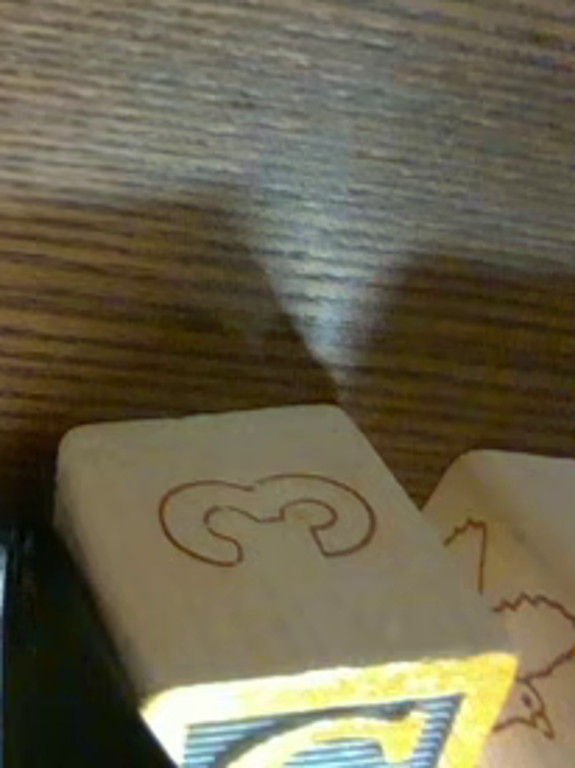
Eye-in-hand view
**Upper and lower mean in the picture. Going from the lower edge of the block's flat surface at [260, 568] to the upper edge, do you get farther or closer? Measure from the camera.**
farther

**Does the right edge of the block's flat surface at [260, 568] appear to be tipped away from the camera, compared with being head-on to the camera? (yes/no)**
yes

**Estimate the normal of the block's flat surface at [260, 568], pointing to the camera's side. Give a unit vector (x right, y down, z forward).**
[0.18, -0.75, -0.64]

